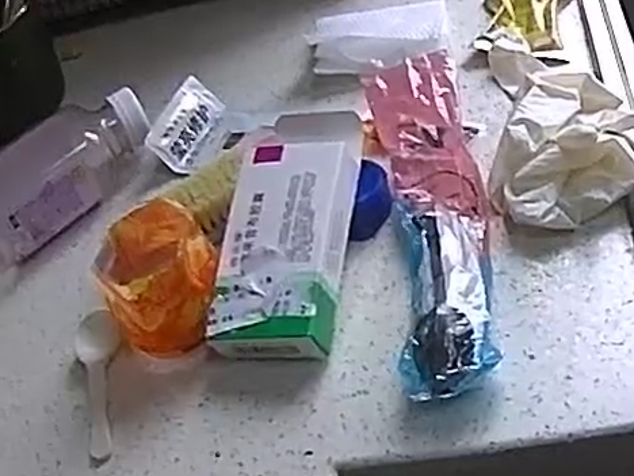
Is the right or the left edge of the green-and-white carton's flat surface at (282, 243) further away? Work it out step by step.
Normal (right, down, forward): (-0.32, -0.51, -0.80)
Result: The left edge
